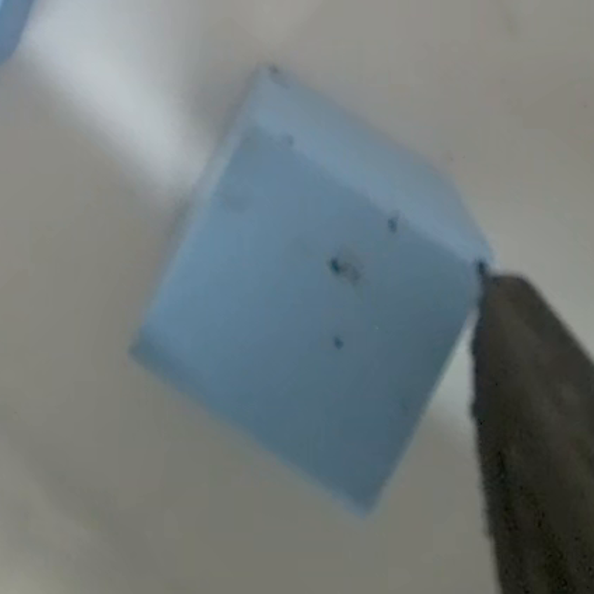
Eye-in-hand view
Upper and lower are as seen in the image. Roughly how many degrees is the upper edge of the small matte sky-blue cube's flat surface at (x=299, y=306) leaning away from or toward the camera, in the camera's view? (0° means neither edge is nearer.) toward by 20°
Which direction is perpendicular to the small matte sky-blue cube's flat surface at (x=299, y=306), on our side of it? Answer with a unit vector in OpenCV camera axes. [-0.03, 0.33, -0.94]
